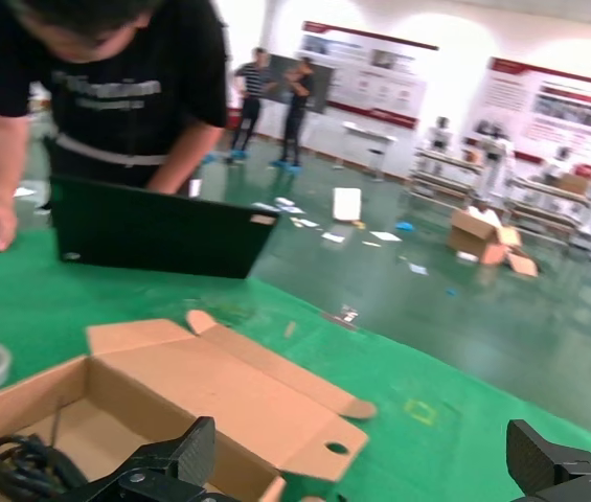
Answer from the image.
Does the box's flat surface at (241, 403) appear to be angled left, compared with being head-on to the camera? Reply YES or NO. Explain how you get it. Normal (right, down, forward): [0.35, -0.93, -0.08]
Result: NO
